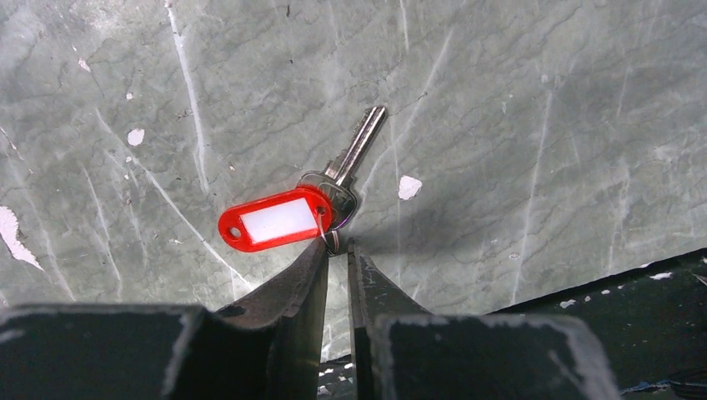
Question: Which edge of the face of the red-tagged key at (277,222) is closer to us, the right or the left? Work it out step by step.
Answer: Normal (right, down, forward): [-0.11, 0.40, -0.91]
Result: Right

